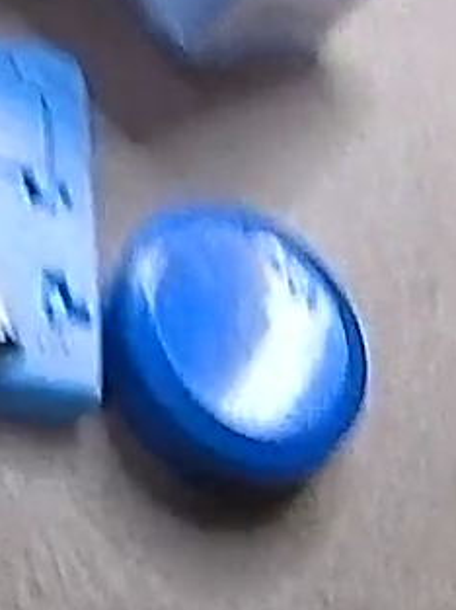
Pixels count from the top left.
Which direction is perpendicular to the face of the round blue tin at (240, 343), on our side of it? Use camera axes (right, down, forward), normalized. (0.41, -0.50, -0.76)
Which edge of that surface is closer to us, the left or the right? Left
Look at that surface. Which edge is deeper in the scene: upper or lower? Upper
